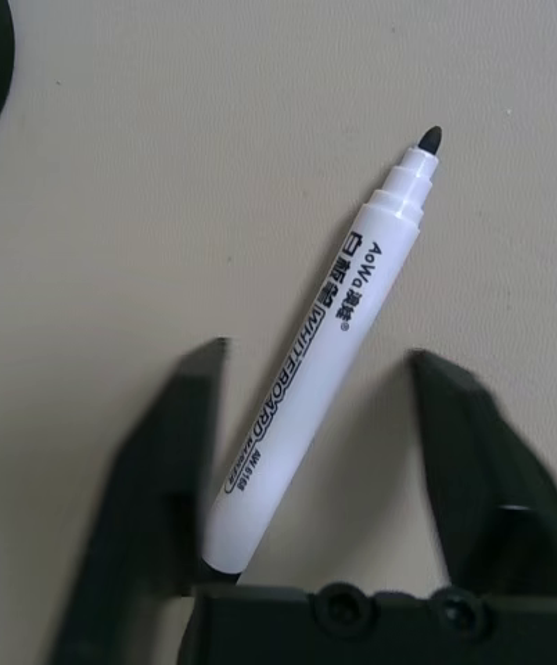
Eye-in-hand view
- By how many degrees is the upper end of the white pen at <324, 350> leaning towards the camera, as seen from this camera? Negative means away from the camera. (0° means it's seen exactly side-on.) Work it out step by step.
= Ends: upper <437, 128>; lower <212, 569>
Axis, lower to upper (right, down, forward): (0.44, -0.89, -0.15)
Result: 10
